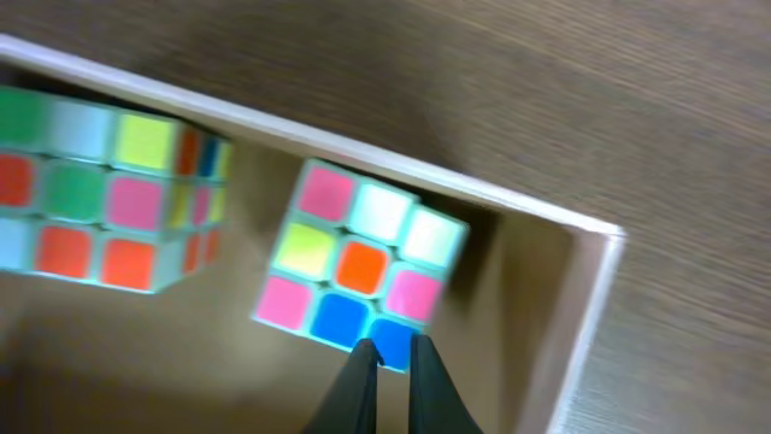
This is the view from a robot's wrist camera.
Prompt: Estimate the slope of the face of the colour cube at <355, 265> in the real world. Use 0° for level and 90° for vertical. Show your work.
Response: Normal (right, down, forward): x=0.10, y=0.07, z=-0.99
Up: x=0.08, y=0.08, z=-0.99
Result: 1°

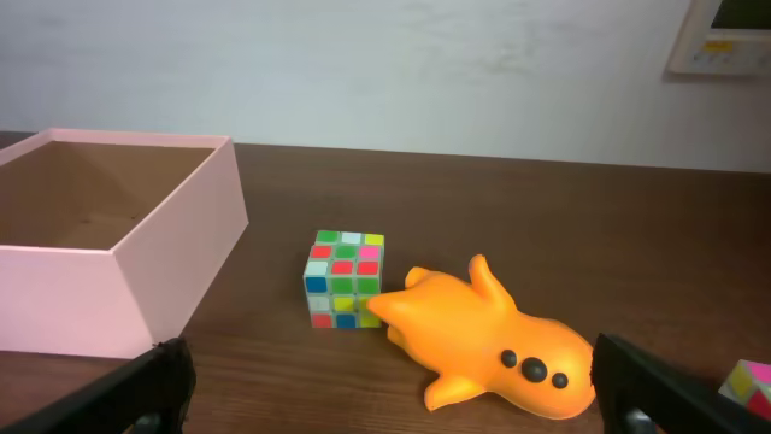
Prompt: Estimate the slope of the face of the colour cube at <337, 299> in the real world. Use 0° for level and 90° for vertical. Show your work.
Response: Normal (right, down, forward): x=-0.01, y=0.54, z=-0.84
Up: x=0.04, y=-0.84, z=-0.54
Result: 90°

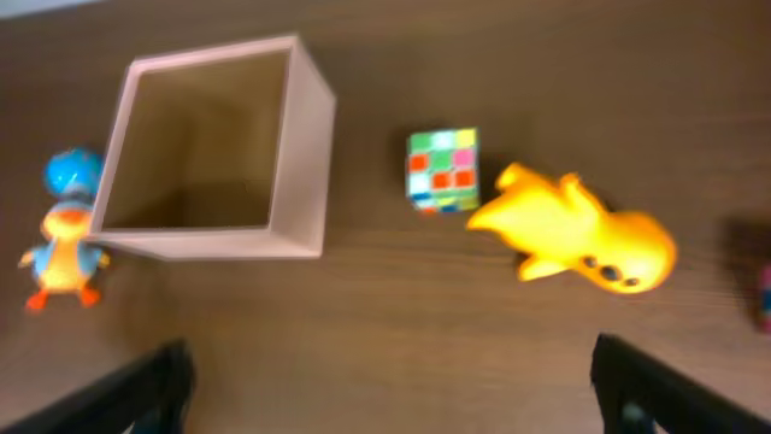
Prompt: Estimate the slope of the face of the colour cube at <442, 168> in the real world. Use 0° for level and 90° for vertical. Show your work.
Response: Normal (right, down, forward): x=-0.26, y=-0.27, z=-0.93
Up: x=-0.23, y=-0.28, z=-0.93
Result: 2°

